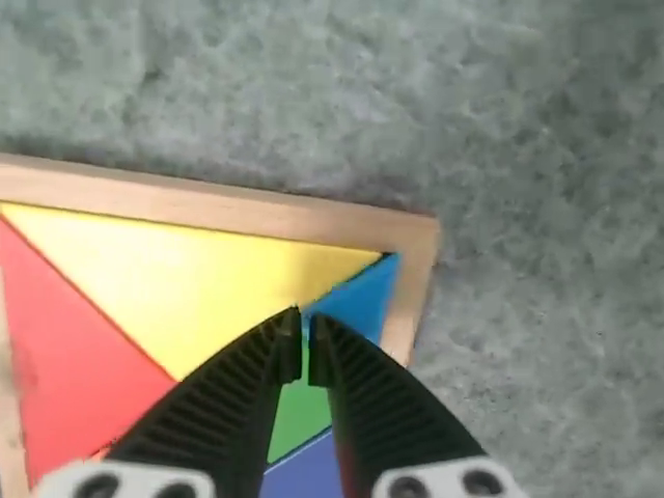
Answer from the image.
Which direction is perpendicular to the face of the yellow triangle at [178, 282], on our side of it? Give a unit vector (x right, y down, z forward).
[-0.01, 0.32, -0.95]
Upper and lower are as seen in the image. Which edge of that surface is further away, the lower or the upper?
Lower
